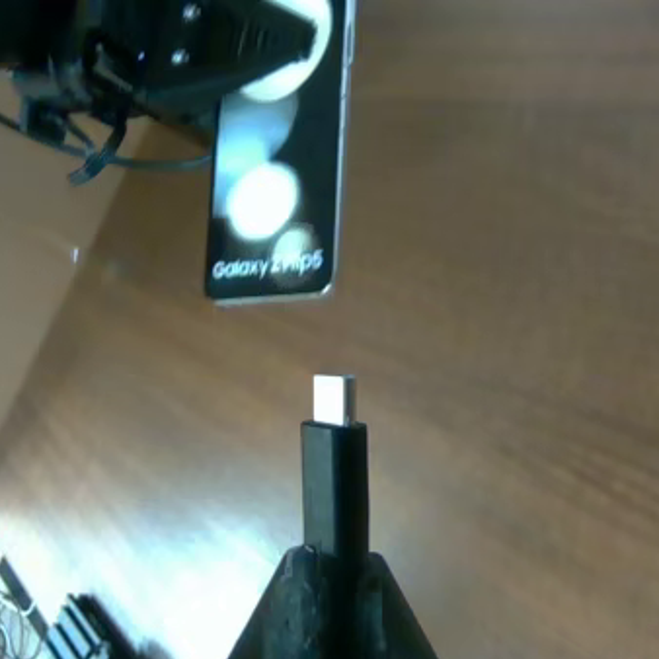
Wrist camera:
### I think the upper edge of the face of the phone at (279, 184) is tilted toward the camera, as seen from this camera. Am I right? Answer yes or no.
No.

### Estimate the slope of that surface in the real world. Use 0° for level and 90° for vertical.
17°.

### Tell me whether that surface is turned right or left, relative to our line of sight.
Left.

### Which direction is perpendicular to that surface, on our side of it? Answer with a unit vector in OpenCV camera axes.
(-0.47, -0.13, -0.87)

